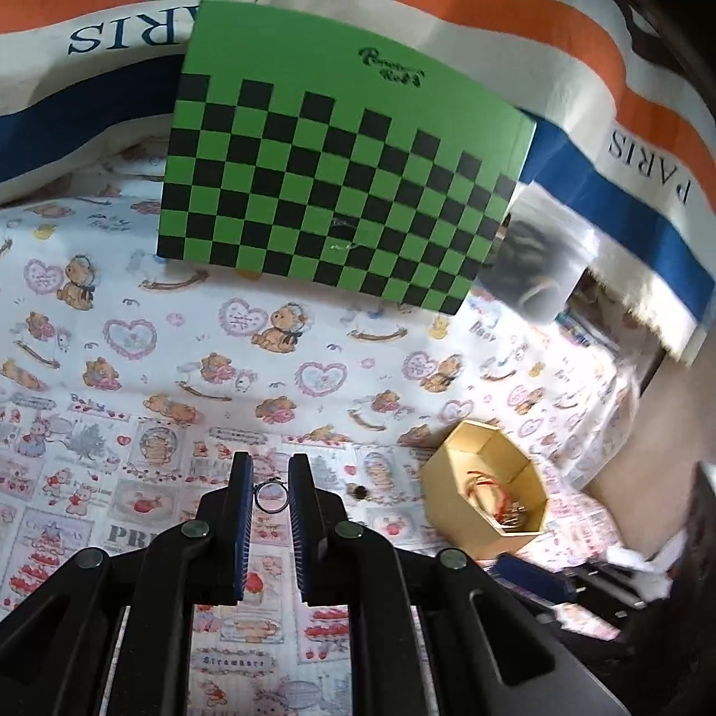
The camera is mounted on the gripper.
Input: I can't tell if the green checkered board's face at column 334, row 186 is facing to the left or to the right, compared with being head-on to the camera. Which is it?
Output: Right.
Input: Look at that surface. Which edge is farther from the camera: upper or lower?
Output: Lower.
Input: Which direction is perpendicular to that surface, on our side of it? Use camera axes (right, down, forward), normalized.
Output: [0.23, 0.64, -0.74]
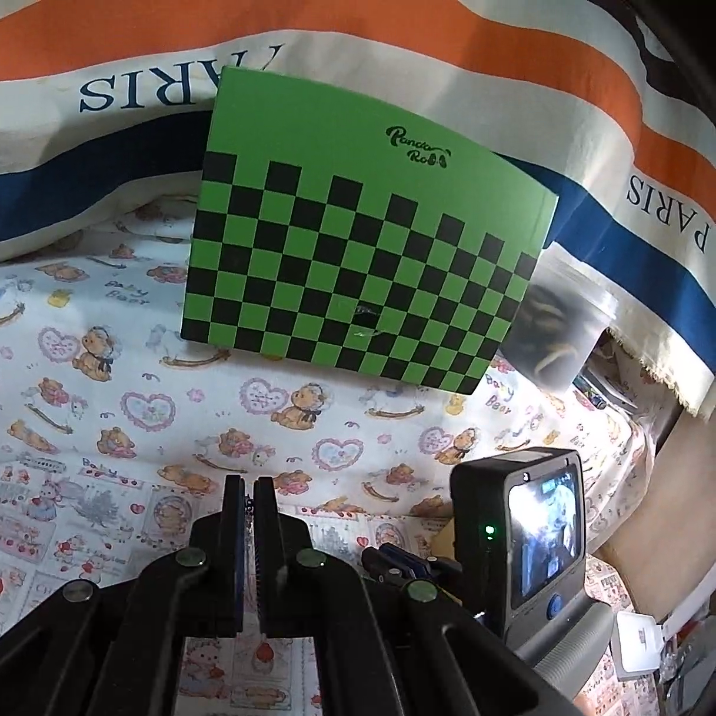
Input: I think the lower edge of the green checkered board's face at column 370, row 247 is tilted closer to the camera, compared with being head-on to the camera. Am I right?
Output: No.
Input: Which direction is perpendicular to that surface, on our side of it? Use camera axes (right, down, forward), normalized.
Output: [0.21, 0.53, -0.82]
